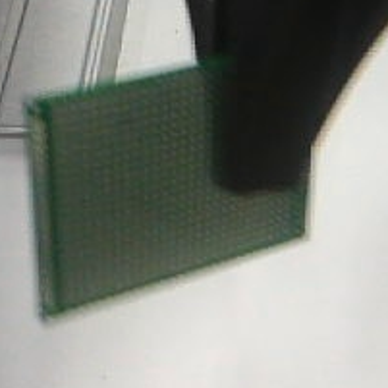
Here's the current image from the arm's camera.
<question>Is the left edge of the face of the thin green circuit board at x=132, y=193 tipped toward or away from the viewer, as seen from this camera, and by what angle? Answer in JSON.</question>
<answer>{"direction": "toward", "degrees": 27}</answer>
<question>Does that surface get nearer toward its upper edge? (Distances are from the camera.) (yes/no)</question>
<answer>Yes</answer>
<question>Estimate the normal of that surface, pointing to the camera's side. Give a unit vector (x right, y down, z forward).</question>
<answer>[0.45, 0.47, -0.76]</answer>
